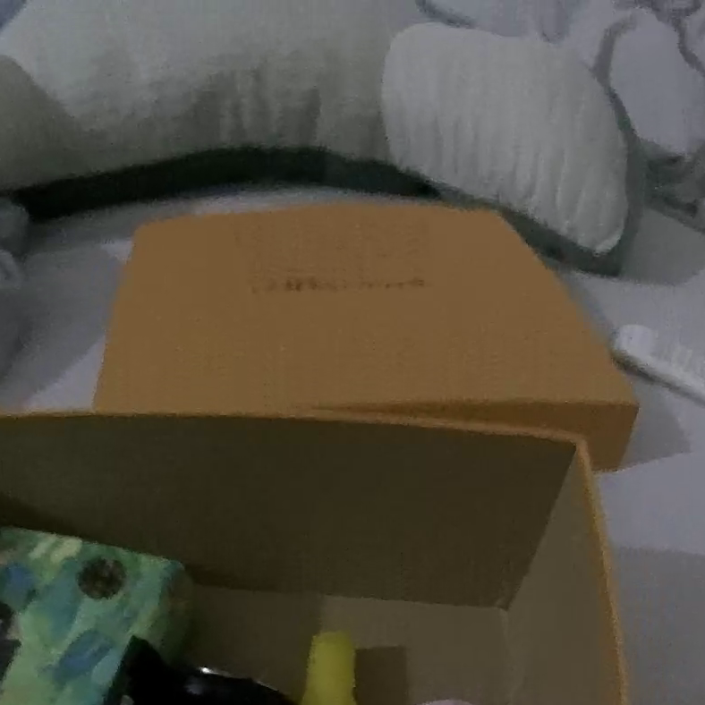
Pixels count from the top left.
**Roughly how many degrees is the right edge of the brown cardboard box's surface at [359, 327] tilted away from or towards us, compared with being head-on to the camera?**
1° away from us

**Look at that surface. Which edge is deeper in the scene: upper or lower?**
the upper edge

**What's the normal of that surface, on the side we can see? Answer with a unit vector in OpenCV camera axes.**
x=0.01, y=-0.82, z=-0.58

